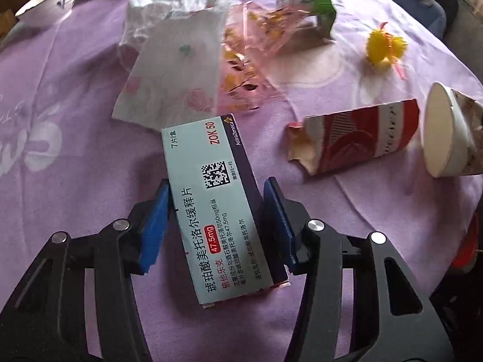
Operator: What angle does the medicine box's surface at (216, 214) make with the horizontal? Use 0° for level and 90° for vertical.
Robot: 1°
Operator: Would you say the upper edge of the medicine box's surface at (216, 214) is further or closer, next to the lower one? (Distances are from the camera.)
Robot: further
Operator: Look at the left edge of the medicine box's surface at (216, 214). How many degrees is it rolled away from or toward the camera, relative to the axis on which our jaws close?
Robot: 2° away
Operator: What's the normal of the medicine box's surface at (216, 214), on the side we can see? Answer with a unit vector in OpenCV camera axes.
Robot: [0.06, -0.34, -0.94]
